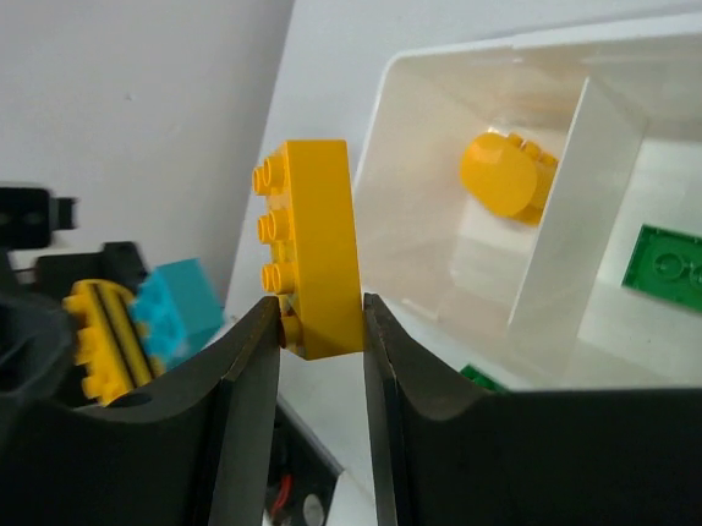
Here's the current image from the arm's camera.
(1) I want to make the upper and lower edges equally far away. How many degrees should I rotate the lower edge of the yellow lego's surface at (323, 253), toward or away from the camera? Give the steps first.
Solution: Normal (right, down, forward): (0.29, -0.01, -0.96)
Result: turn it away from the camera by 2 degrees
